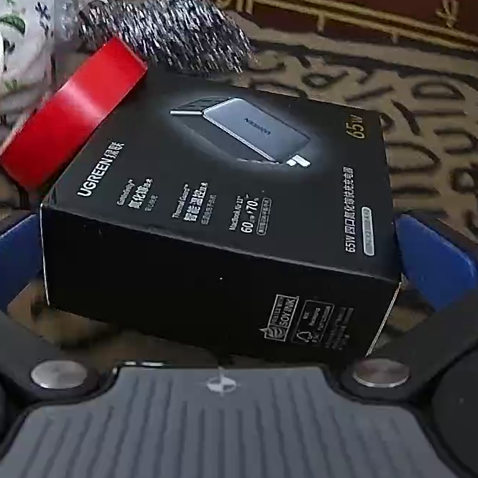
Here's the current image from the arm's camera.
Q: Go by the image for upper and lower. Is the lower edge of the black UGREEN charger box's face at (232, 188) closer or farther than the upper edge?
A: closer
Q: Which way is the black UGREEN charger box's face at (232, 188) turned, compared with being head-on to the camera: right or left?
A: right
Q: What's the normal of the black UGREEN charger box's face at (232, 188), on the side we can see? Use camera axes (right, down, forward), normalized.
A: [0.12, -0.72, -0.68]
